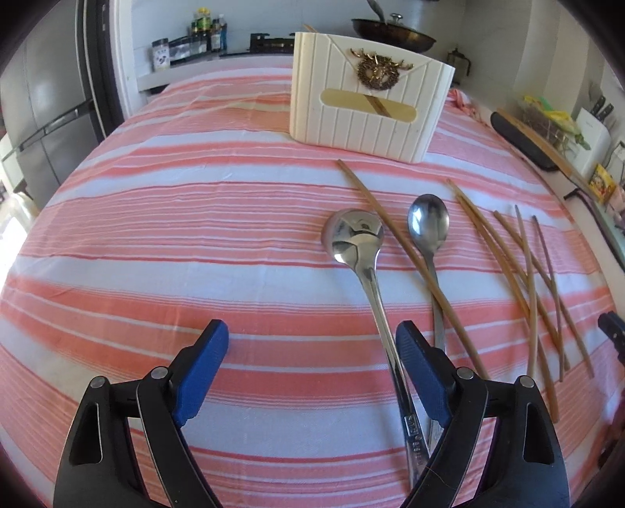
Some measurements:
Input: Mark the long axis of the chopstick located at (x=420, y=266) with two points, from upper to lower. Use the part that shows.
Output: (x=338, y=159) and (x=486, y=381)
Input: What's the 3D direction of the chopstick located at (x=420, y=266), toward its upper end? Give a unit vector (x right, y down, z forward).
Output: x=-0.36, y=-0.76, z=0.54
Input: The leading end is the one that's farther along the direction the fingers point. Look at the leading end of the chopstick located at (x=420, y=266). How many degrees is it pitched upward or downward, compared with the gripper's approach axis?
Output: 40° upward
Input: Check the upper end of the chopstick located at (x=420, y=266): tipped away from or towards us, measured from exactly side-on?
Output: away from us
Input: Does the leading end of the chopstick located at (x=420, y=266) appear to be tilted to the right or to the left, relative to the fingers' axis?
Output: to the left
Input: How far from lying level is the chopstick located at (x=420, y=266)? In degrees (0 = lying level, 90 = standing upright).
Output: 0°
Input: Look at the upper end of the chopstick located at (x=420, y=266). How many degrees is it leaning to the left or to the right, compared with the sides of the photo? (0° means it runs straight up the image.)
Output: 34° to the left
